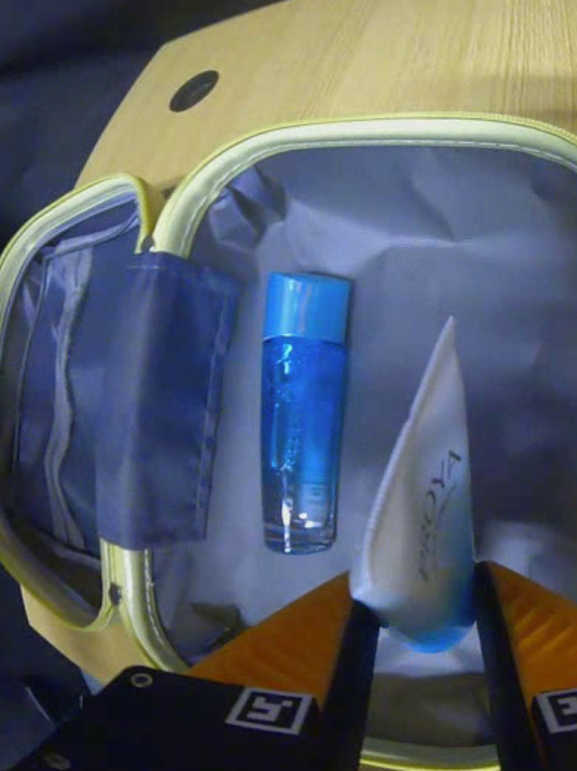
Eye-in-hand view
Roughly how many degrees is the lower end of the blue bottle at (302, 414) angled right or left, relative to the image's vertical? left by 3°
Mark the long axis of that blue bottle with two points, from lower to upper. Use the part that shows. (300, 553) and (312, 274)
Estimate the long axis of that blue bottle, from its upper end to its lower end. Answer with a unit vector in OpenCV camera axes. [-0.05, 1.00, 0.00]
